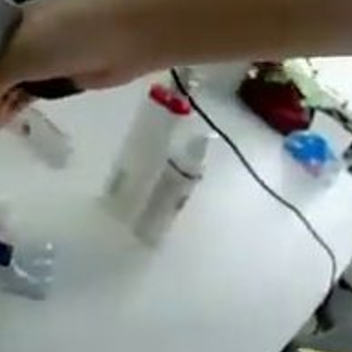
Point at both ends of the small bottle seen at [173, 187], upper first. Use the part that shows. [203, 134] and [142, 240]
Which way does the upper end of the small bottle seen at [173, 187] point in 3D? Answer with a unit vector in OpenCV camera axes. x=0.46, y=-0.81, z=-0.36
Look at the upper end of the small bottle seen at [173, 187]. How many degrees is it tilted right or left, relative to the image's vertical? 30° right
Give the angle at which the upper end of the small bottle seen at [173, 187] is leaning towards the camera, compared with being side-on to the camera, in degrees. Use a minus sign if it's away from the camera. 23
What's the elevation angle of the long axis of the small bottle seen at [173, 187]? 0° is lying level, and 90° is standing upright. 87°
